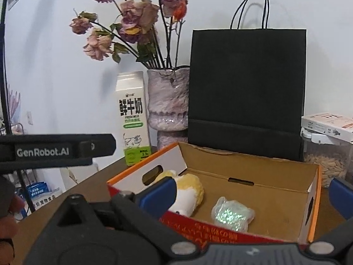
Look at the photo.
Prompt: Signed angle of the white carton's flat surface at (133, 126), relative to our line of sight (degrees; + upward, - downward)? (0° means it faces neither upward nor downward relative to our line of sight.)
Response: -16

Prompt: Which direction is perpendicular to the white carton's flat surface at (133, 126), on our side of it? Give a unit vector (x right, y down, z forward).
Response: [0.08, 0.29, -0.95]

